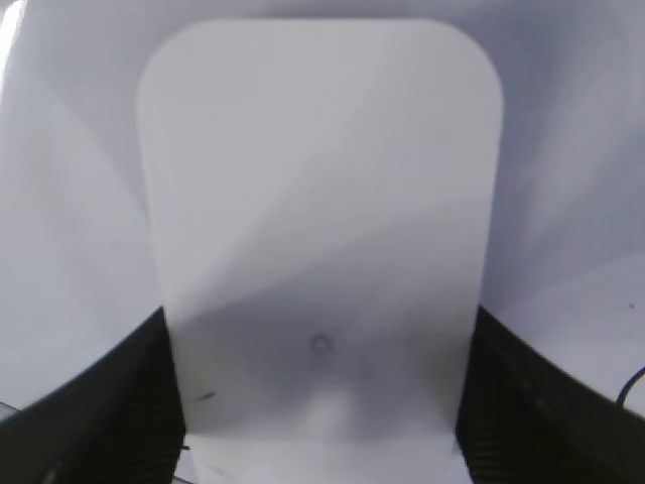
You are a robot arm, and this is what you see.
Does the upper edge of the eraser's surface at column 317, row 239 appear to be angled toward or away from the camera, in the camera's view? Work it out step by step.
Normal (right, down, forward): [-0.01, 0.40, -0.92]
Result: Toward.

